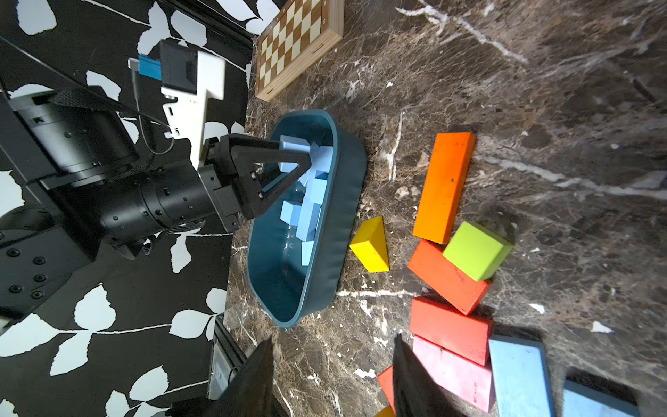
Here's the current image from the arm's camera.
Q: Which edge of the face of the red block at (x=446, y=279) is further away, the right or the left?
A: Left
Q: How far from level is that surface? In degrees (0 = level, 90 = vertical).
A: 0°
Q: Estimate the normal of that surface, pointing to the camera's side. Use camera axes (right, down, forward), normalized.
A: (-0.74, -0.11, -0.67)
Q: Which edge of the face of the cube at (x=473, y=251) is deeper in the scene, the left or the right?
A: Left
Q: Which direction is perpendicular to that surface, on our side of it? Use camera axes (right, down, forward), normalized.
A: (-0.72, -0.11, -0.68)
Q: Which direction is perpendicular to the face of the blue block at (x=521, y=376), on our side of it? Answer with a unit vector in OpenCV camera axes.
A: (-0.74, -0.11, -0.67)
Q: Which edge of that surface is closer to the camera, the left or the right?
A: Right
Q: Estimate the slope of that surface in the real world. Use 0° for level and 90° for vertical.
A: 0°
